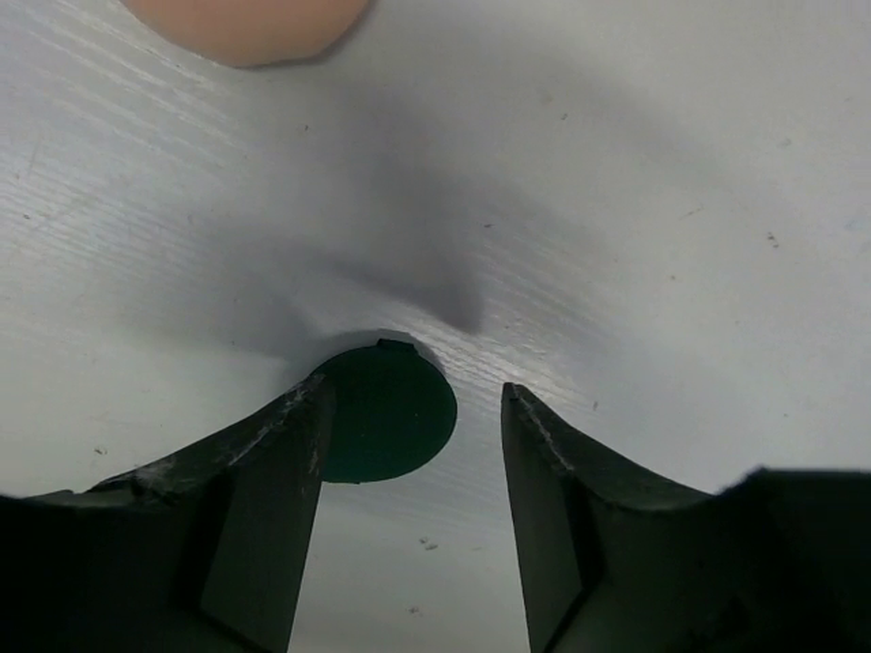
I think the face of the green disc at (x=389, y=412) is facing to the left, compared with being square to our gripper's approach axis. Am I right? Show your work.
Normal (right, down, forward): [0.19, 0.42, -0.89]
Fingers: [0.01, -0.77, 0.64]
Result: No
